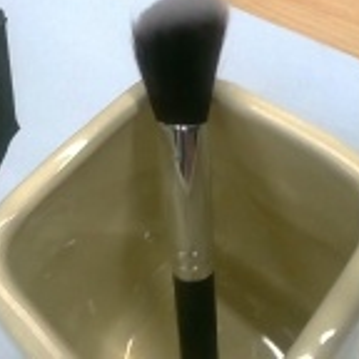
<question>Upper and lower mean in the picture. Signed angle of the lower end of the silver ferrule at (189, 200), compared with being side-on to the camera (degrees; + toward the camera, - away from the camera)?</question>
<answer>-27</answer>
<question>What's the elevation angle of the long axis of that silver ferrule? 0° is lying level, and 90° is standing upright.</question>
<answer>56 deg</answer>
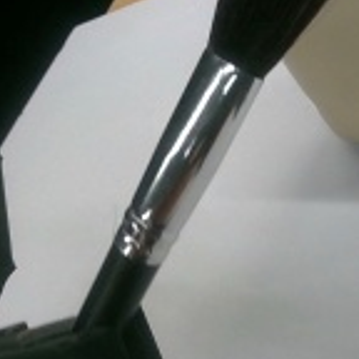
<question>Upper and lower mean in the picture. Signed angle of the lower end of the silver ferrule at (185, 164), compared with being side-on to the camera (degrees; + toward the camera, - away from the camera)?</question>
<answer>-13</answer>
